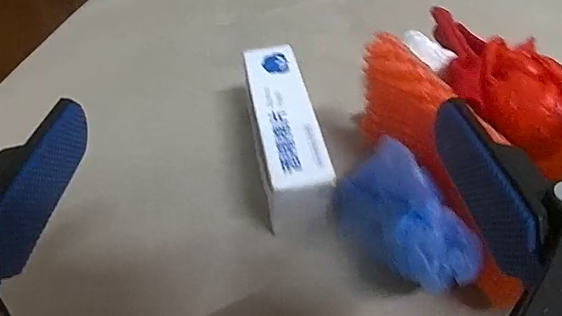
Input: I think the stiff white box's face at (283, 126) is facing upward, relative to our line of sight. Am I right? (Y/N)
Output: Y
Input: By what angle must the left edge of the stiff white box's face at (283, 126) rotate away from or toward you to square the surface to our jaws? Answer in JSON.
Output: {"turn": "toward", "degrees": 5}
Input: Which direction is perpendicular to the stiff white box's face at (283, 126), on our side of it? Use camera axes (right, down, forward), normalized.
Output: (-0.04, -0.57, -0.82)
